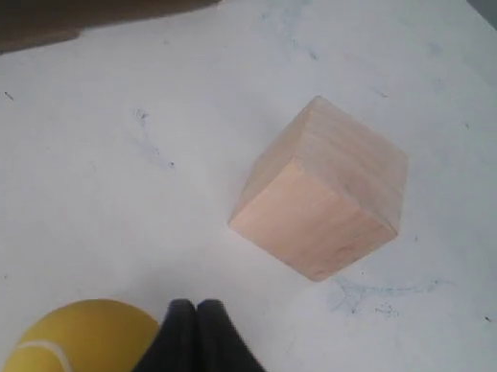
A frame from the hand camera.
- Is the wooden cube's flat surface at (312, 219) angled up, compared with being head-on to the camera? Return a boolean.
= false
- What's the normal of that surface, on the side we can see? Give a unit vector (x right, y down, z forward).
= (-0.31, 0.64, -0.70)
